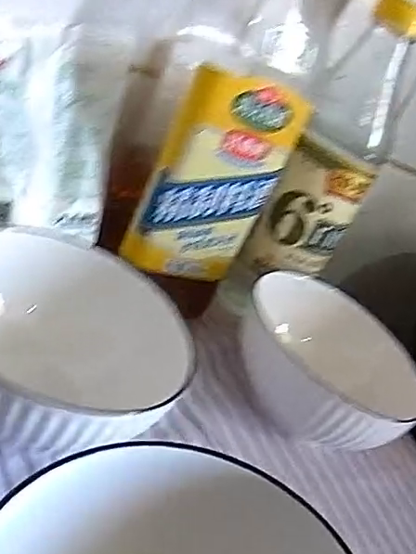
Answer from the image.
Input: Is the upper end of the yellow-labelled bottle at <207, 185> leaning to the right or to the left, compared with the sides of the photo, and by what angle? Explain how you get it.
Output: Ends: upper <258, 72>; lower <154, 300>
Result: right by 24 degrees
